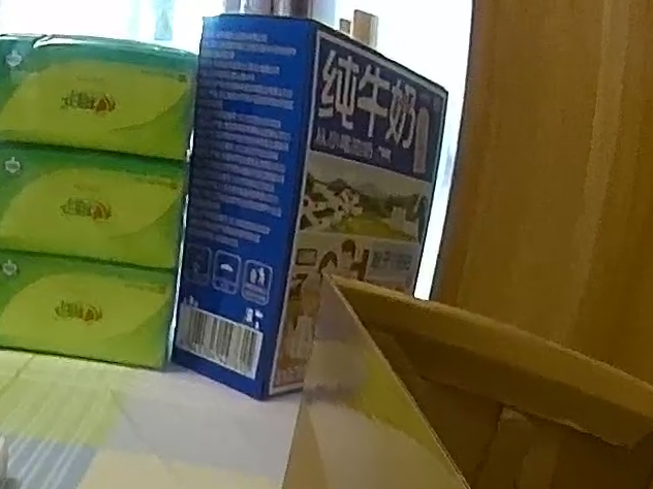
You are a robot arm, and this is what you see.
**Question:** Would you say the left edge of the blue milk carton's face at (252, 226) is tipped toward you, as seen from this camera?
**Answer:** no

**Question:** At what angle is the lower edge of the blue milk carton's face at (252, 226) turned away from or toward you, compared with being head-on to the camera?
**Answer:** 0 degrees

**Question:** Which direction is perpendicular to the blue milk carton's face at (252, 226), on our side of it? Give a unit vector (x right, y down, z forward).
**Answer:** x=-0.49, y=0.00, z=-0.87

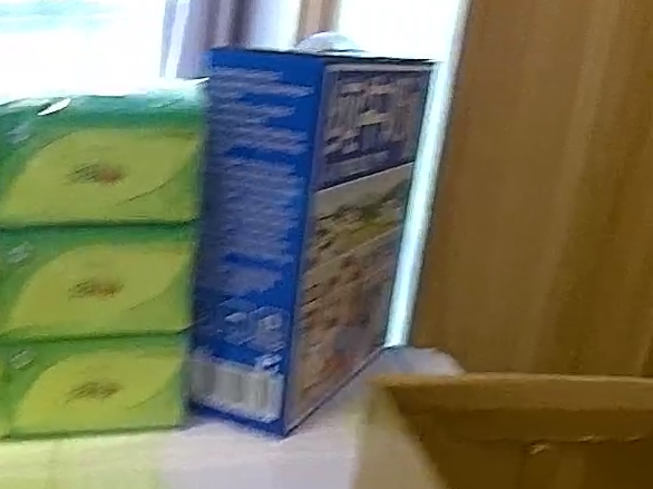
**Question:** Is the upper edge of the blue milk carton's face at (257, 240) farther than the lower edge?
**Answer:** no

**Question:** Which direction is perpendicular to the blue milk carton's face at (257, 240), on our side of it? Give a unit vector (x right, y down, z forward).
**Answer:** x=-0.35, y=0.21, z=-0.91

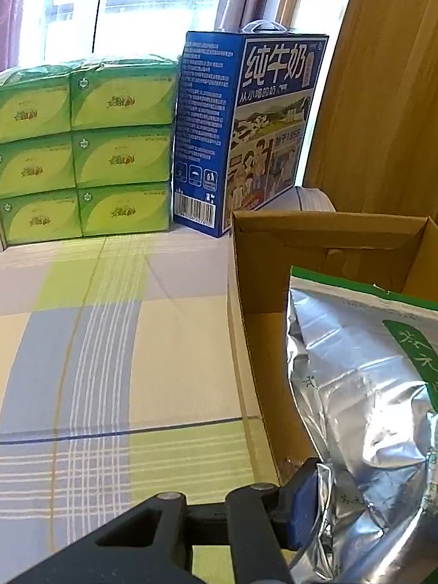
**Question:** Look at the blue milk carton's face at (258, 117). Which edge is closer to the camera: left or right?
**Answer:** the left edge

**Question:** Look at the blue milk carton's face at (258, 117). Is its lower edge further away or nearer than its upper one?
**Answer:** further away

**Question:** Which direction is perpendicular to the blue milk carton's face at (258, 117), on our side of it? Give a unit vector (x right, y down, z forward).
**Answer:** x=0.81, y=0.37, z=-0.45

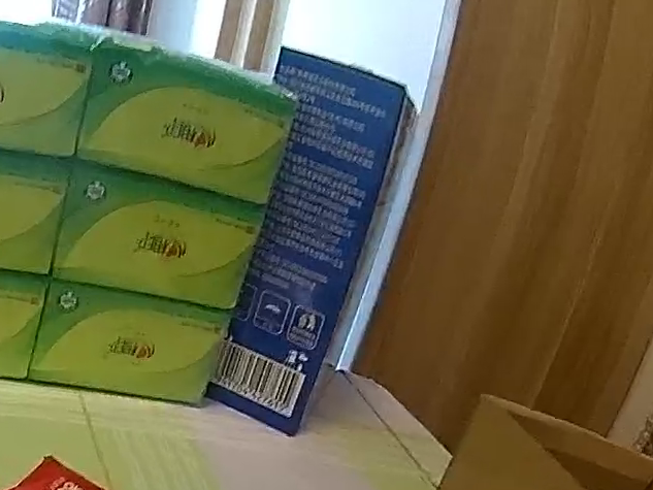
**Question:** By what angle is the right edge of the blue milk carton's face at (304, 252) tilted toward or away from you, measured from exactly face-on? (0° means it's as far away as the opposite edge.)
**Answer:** toward me by 8 degrees

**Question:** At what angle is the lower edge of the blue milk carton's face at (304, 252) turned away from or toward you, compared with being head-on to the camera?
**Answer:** away from me by 7 degrees

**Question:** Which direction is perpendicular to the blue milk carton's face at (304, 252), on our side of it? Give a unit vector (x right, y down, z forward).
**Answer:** x=-0.11, y=0.10, z=-0.99

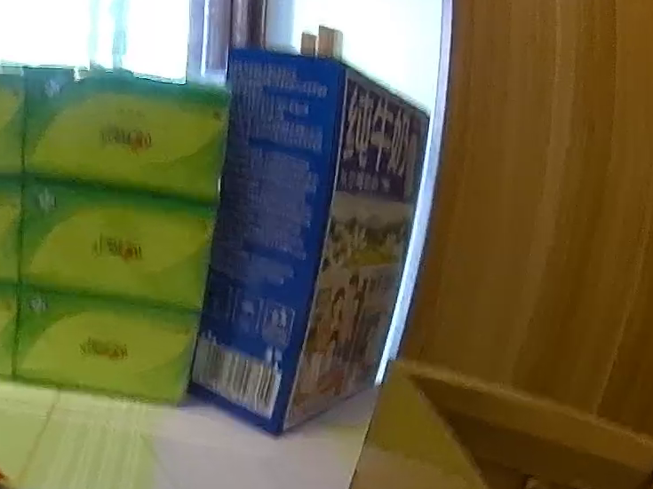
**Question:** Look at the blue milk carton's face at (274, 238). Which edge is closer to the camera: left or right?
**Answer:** the right edge

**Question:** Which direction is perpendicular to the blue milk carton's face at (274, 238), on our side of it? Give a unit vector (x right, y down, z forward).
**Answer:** x=-0.35, y=0.05, z=-0.94

